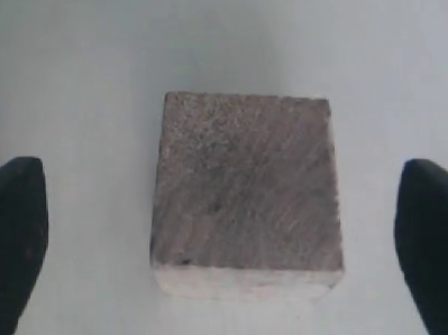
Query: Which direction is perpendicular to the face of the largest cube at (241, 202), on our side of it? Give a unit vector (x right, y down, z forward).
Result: [-0.04, -0.34, -0.94]
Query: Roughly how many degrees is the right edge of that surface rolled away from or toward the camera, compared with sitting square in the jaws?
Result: Toward by 4 degrees.
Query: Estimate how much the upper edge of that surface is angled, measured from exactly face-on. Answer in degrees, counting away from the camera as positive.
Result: 17
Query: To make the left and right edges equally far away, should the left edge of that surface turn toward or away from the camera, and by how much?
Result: Turn it toward the camera by 1 degree.
